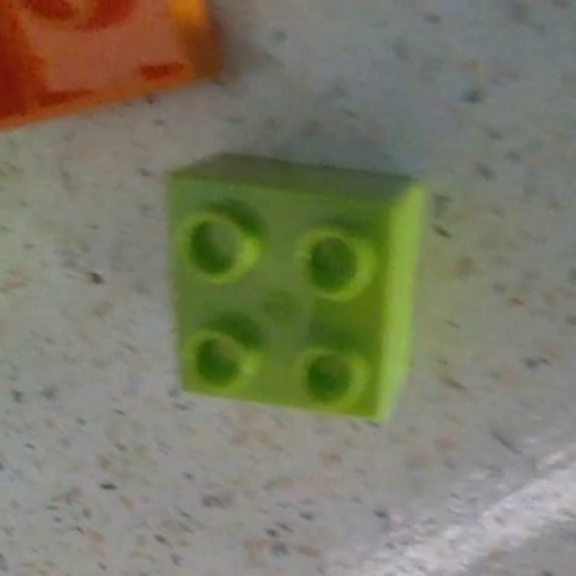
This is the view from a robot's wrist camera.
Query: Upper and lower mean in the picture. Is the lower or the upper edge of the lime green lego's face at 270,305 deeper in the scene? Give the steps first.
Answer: Normal (right, down, forward): x=-0.27, y=0.25, z=-0.93
Result: Lower
